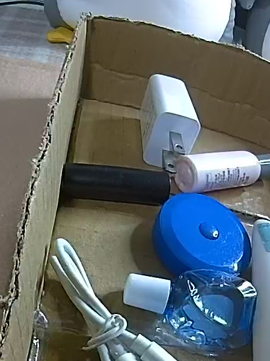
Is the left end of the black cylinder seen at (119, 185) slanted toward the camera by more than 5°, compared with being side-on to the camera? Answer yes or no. Yes.
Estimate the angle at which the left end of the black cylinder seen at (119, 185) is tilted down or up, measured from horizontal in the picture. Up by 6°.
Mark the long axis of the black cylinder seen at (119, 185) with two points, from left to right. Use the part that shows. (61, 180) and (176, 192)
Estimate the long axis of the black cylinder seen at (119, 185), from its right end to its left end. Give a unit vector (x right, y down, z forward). x=-0.96, y=-0.09, z=-0.26
